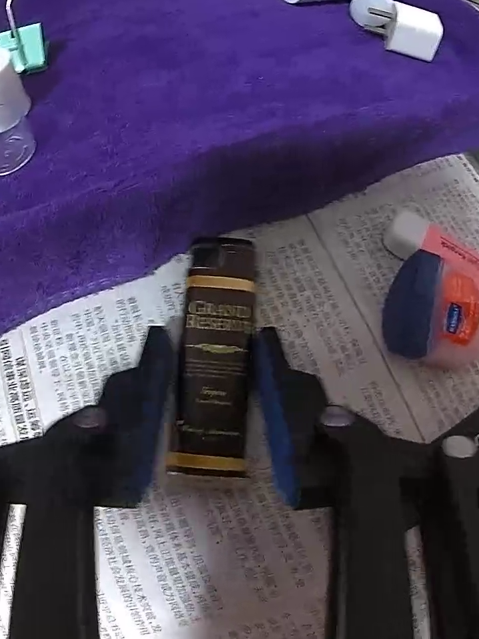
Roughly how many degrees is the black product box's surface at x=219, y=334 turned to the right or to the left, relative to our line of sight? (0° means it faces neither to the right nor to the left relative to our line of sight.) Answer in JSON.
{"direction": "right", "degrees": 5}
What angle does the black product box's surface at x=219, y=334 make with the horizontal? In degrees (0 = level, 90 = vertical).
4 deg
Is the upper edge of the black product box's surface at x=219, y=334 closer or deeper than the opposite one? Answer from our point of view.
deeper
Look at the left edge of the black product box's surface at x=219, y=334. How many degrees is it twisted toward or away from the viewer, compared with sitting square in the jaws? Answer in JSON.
{"direction": "toward", "degrees": 3}
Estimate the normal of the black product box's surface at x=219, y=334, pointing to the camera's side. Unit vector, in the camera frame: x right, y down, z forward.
(0.13, -0.31, -0.94)
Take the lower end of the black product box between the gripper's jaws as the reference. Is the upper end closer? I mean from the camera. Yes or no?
no
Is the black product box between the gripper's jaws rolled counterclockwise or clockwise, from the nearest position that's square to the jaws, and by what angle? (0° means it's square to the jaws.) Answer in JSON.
{"direction": "CW", "degrees": 5}
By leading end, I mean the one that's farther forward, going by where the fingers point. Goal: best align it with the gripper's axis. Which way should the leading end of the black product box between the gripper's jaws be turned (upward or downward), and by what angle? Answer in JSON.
{"turn": "down", "degrees": 46}
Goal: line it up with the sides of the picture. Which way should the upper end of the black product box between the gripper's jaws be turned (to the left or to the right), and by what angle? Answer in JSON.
{"turn": "left", "degrees": 3}
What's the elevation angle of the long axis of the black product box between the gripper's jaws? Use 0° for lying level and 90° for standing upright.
3 deg
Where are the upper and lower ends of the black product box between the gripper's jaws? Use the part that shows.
x=222, y=237 and x=208, y=475
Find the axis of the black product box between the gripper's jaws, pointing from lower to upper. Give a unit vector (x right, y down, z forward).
(0.03, -0.95, 0.30)
